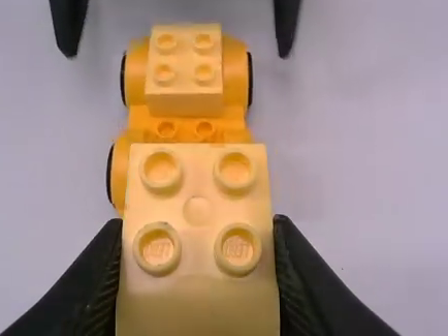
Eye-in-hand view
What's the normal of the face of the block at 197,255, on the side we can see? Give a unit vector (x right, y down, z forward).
x=0.04, y=-0.33, z=-0.94
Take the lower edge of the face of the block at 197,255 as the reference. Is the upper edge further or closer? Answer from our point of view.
Further.
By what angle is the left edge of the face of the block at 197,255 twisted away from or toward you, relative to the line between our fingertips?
0 deg.
